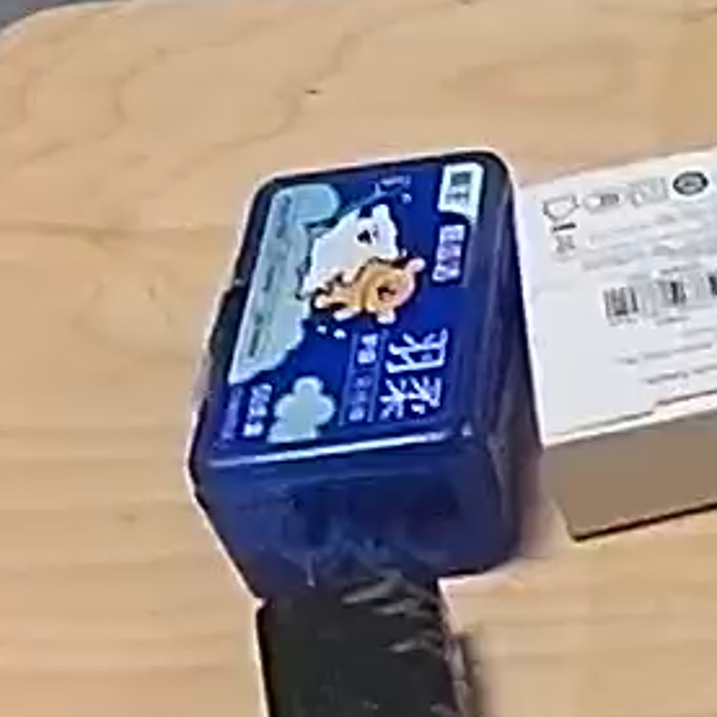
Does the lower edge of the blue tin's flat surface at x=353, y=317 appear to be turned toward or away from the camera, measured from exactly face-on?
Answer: Toward
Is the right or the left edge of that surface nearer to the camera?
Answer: Right
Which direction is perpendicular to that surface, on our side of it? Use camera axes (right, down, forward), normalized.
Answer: (-0.26, -0.75, -0.61)
